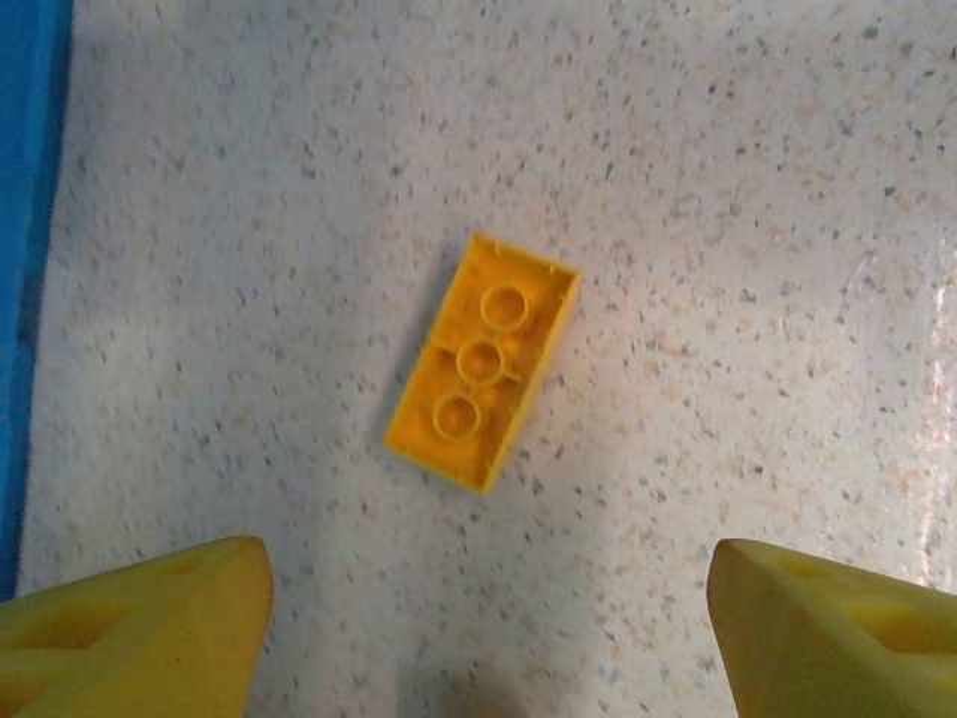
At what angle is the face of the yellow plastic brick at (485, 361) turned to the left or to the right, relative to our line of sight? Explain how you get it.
Normal (right, down, forward): [-0.18, -0.08, -0.98]
Result: 10 deg to the left.

